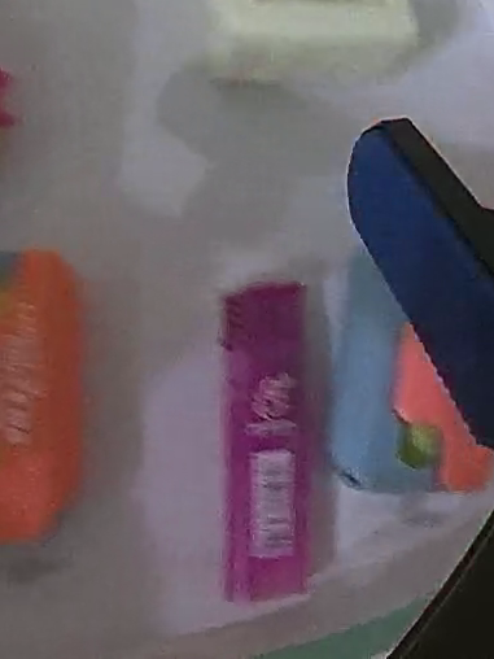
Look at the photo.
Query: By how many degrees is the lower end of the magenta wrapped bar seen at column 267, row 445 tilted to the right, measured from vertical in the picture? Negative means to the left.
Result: -2
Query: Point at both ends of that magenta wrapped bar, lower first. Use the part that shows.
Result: column 258, row 606 and column 268, row 281
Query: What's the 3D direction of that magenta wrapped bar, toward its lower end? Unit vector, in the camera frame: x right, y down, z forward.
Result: (0.03, 0.99, -0.11)
